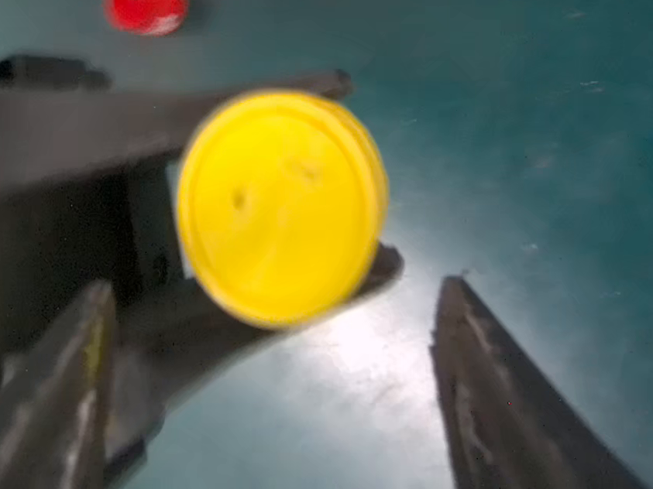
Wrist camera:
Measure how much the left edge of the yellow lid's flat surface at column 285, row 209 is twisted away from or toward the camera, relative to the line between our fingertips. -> 18 deg away.
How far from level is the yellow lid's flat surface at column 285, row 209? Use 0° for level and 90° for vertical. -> 8 deg.
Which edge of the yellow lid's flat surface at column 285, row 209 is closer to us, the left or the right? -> Right.
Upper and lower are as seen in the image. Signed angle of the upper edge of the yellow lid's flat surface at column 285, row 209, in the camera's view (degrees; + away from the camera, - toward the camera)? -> -6
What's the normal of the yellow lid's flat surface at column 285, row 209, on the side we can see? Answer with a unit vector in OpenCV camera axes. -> (-0.20, 0.16, -0.97)
